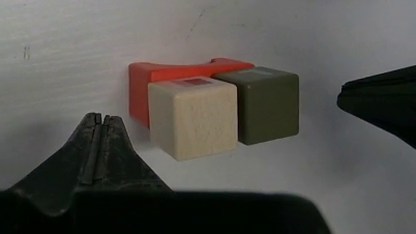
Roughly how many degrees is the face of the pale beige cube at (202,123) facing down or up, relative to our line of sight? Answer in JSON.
{"direction": "down", "degrees": 15}

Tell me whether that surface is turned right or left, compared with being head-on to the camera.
Right

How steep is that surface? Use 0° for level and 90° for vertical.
1 degree

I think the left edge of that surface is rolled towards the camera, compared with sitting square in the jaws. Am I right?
Yes

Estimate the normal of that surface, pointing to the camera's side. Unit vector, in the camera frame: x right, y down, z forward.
x=0.50, y=0.21, z=-0.84

